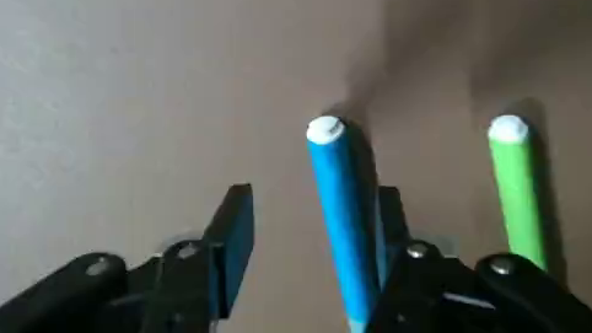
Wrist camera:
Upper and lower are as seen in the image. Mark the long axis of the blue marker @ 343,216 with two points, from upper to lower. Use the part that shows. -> 324,116 and 366,331
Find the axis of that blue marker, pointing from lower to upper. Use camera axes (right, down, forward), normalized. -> [-0.20, -0.83, -0.52]
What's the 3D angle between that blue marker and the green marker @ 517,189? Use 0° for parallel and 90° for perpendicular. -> 5°
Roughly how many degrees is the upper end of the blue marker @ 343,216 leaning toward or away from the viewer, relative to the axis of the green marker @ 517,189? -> toward by 1°
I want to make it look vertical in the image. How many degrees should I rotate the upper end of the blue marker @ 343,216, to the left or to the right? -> turn it right by 11°
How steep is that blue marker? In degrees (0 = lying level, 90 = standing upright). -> 0°
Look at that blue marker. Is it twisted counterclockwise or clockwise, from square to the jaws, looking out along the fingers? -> CCW
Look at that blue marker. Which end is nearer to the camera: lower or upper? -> upper
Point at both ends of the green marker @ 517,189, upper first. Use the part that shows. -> 505,115 and 529,269
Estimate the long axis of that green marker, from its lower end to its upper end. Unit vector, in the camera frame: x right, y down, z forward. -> [-0.28, -0.82, -0.51]
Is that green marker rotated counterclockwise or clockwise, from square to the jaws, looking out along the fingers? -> CCW
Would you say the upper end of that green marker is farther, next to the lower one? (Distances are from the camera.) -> no
